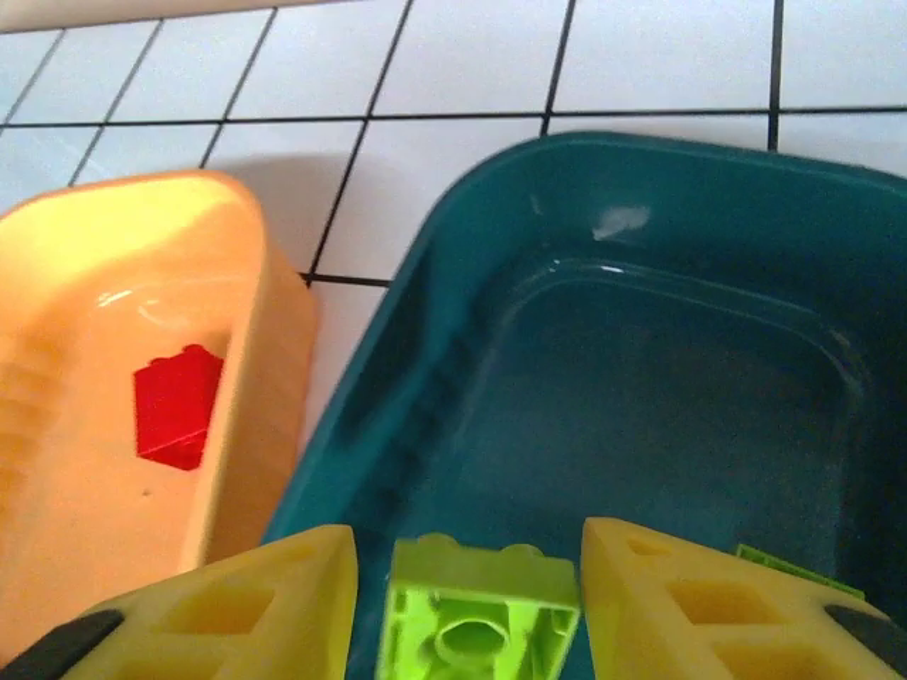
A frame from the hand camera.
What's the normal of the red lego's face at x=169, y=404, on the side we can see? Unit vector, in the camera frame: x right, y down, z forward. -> (-0.22, -0.38, -0.90)
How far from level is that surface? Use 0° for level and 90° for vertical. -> 3 degrees
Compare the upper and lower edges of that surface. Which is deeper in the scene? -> the upper edge
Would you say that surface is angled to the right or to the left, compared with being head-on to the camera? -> to the left
